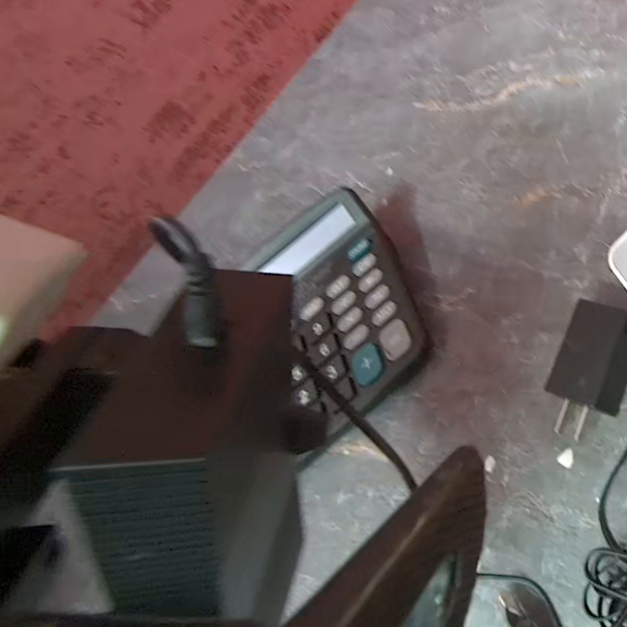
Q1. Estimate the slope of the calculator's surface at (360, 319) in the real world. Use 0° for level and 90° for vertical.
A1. 9°

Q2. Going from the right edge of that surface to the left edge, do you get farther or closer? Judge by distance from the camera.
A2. farther

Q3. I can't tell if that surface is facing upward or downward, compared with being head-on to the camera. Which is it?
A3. up

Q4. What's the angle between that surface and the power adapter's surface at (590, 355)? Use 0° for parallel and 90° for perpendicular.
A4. 8°

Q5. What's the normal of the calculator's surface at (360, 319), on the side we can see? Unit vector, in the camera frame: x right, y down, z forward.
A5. [-0.68, -0.28, -0.67]

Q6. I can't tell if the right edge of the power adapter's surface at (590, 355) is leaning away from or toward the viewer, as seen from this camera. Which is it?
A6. toward

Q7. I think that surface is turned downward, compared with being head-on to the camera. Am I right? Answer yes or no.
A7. no

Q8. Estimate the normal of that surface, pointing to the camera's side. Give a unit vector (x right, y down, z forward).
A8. [-0.73, -0.37, -0.58]

